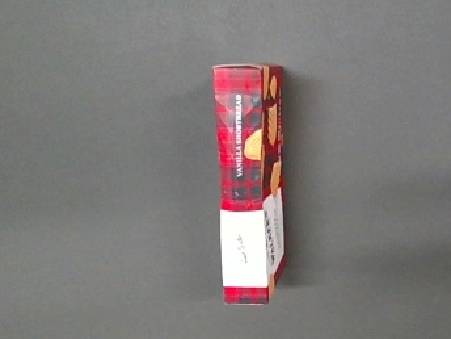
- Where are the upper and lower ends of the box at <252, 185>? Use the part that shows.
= <250, 64> and <254, 303>
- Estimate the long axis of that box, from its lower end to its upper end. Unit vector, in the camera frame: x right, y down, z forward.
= (-0.02, -0.99, -0.13)
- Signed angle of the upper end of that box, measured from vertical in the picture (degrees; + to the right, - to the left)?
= -1
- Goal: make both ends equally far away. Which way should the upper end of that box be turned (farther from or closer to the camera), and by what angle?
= Turn it farther from the camera by 10°
